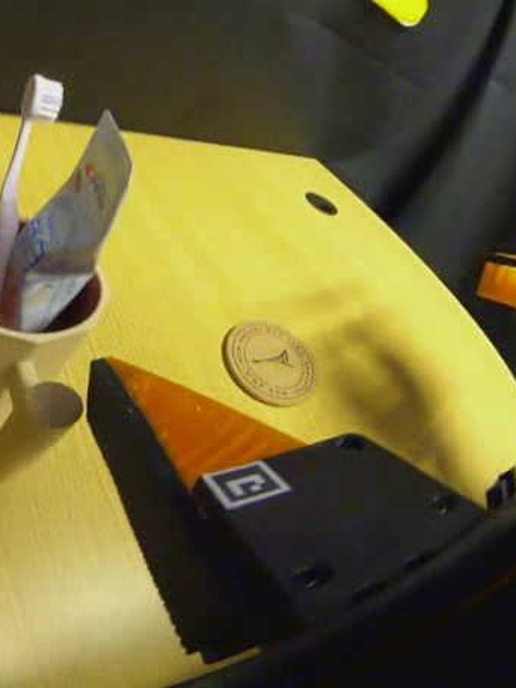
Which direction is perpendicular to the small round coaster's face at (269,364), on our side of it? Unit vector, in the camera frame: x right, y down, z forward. [0.59, -0.55, -0.59]
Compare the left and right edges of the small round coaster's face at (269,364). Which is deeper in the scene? right
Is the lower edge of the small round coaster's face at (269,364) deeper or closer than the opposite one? closer
